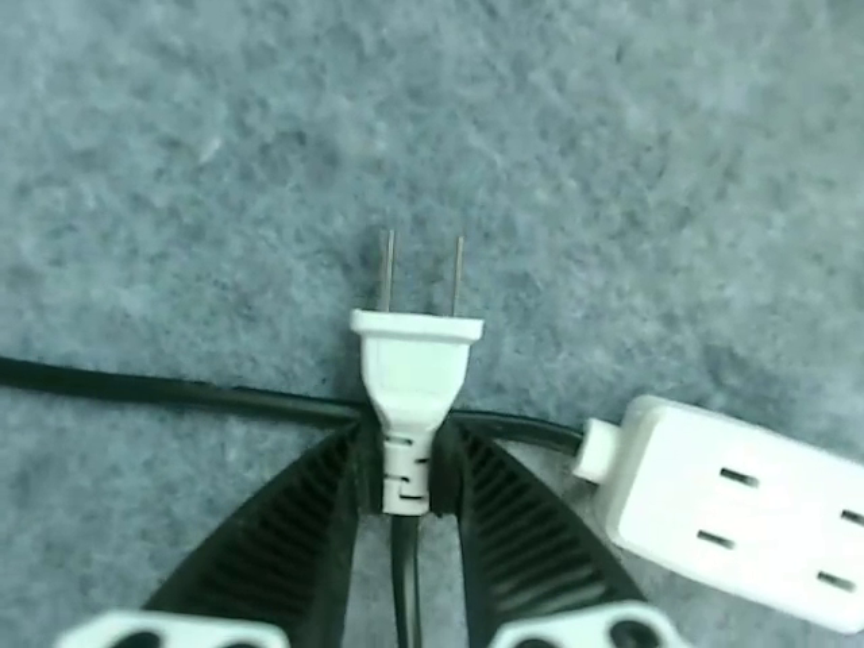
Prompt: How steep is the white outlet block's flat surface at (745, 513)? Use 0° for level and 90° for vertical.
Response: 5°

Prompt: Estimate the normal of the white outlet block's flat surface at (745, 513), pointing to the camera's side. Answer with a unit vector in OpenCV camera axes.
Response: (0.02, 0.00, -1.00)

